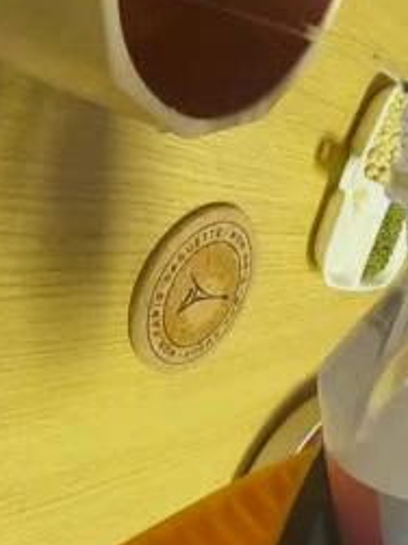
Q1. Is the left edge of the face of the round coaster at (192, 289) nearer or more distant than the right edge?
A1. nearer

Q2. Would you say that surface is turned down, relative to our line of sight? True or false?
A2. true

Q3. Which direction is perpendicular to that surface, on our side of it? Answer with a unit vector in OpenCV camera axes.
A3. [0.74, 0.29, -0.61]

